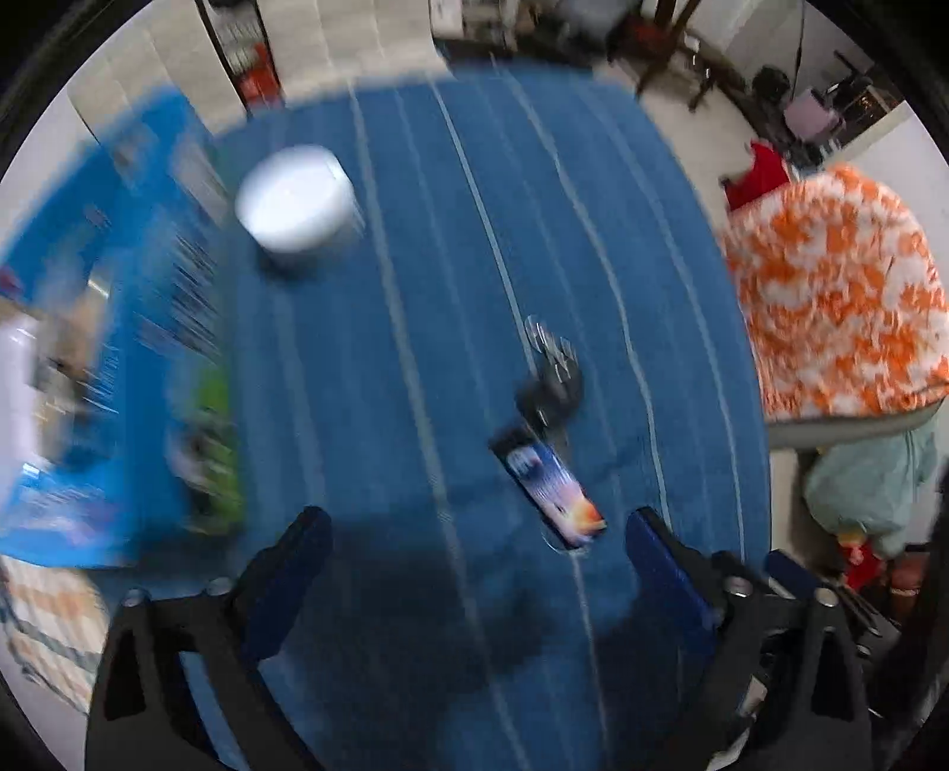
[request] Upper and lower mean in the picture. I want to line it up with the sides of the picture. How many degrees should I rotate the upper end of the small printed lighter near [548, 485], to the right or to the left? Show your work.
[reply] Ends: upper [504, 430]; lower [592, 540]
Result: turn it 39 degrees to the right
